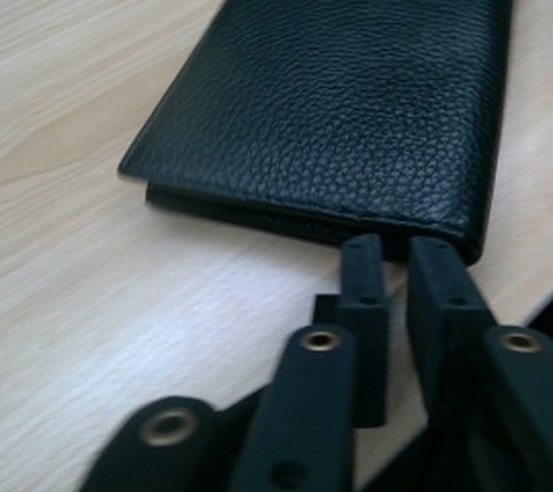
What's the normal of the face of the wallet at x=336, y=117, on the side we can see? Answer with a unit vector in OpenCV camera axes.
x=-0.20, y=-0.46, z=-0.86
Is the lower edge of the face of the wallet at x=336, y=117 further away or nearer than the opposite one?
nearer
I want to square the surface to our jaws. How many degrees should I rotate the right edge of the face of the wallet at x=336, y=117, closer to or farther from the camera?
turn it farther from the camera by 3 degrees
